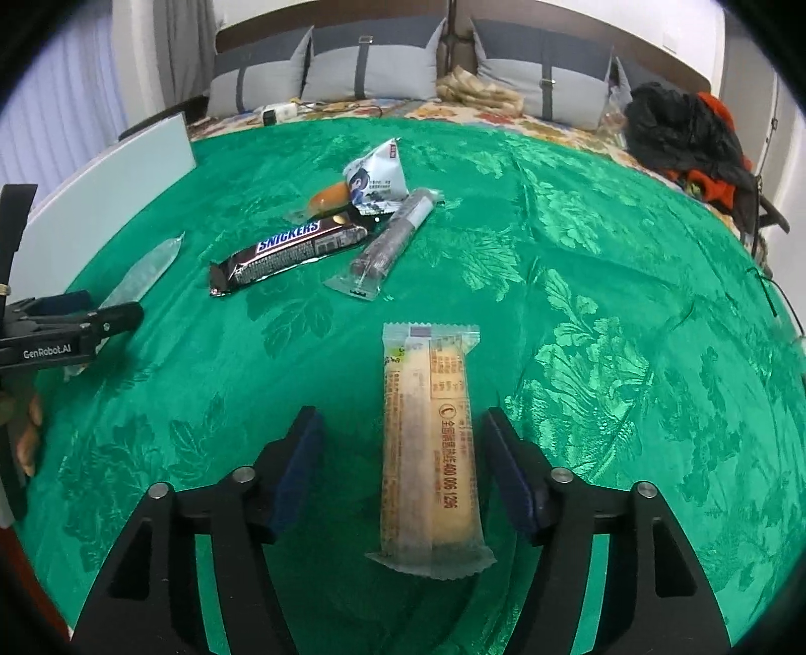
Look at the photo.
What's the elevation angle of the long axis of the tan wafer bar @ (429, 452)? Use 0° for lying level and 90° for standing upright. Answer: 1°
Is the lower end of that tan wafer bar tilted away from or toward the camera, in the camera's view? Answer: Toward
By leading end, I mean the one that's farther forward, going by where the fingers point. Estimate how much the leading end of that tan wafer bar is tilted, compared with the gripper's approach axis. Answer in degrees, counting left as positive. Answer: -1
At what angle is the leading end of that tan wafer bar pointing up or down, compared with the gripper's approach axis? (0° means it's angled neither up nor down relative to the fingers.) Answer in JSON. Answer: {"direction": "up", "degrees": 37}
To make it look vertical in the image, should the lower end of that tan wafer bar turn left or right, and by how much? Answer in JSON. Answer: {"turn": "left", "degrees": 1}
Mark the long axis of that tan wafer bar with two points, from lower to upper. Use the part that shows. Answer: (430, 581) and (424, 321)
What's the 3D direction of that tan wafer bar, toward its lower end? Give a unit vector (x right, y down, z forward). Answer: x=-0.01, y=0.77, z=-0.64
